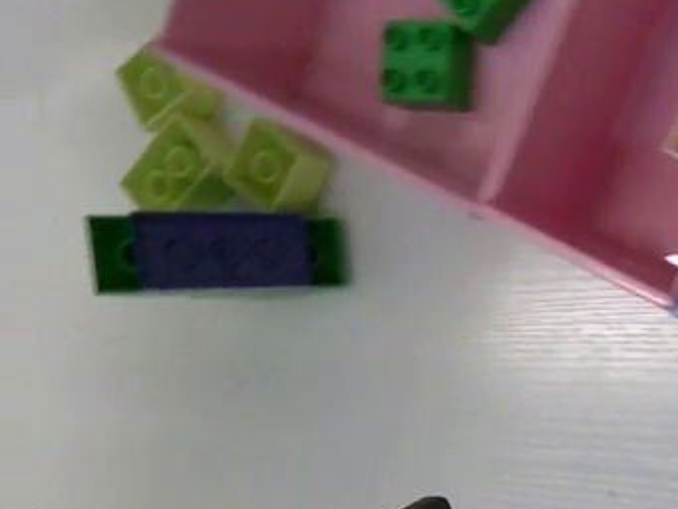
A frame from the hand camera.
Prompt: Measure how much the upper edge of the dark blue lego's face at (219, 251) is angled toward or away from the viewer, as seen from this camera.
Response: away from the viewer by 6°

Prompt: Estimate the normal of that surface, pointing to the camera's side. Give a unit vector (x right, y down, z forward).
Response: [0.12, -0.11, -0.99]

